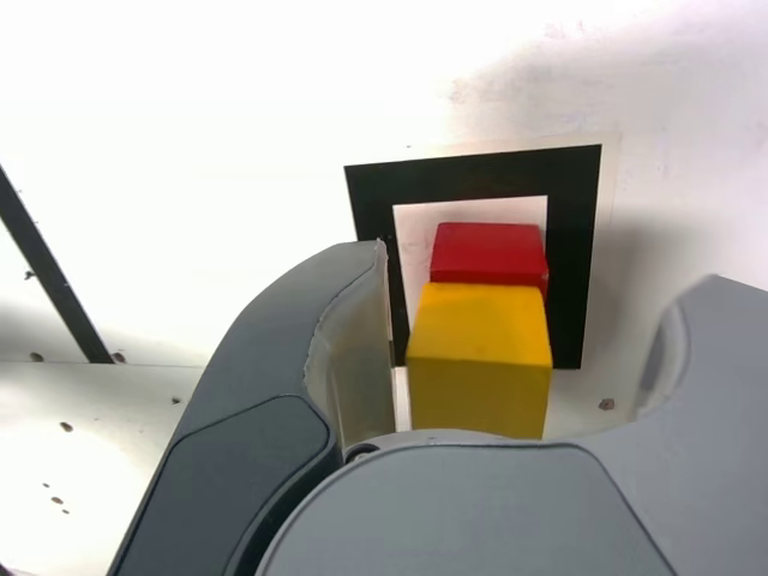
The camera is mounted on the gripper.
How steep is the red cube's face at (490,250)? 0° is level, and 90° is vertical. 88°
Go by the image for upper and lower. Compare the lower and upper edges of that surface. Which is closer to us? lower
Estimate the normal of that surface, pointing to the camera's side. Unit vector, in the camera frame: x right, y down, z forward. x=-0.08, y=-0.83, z=-0.55
